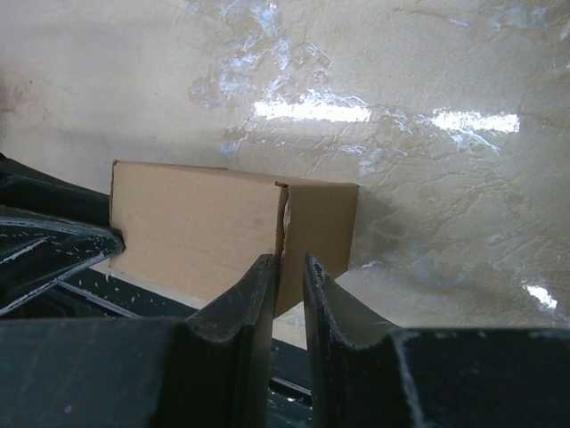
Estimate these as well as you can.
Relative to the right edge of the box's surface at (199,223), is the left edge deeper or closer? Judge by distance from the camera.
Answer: Deeper
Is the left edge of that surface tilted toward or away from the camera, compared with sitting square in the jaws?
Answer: Away from the camera
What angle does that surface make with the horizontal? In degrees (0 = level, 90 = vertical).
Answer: 1 deg
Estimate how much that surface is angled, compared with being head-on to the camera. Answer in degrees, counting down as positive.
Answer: 7
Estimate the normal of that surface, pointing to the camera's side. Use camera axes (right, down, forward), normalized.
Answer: (-0.47, 0.07, -0.88)
